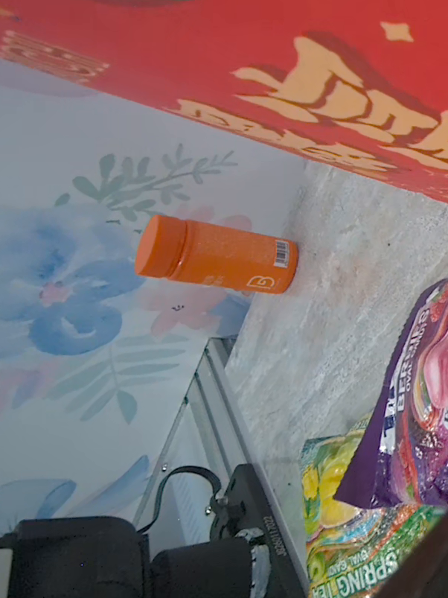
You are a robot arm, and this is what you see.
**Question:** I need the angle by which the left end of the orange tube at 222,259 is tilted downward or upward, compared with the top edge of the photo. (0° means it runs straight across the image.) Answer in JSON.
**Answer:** {"direction": "up", "degrees": 13}

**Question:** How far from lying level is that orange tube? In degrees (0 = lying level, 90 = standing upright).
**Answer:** 86°.

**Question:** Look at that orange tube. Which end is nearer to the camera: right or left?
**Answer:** Left.

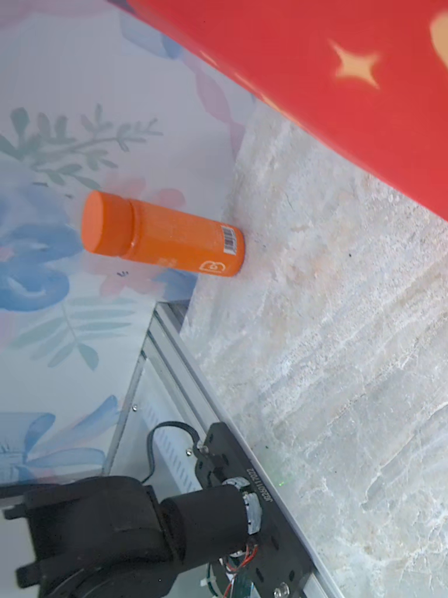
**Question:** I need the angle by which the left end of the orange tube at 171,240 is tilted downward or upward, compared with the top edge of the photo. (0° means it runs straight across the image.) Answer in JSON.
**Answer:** {"direction": "up", "degrees": 13}

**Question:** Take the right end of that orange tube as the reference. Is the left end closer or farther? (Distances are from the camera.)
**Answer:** Closer.

